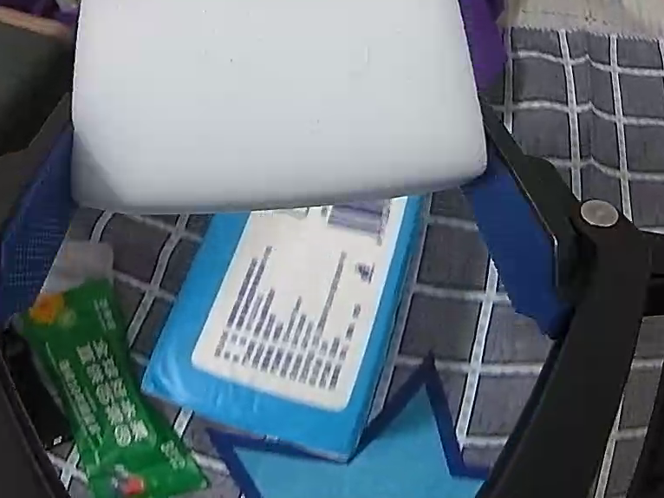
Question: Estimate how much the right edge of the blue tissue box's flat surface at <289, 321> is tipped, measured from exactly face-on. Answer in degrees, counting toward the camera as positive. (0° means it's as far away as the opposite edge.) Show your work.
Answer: Normal (right, down, forward): (-0.03, -0.25, -0.97)
Result: 6

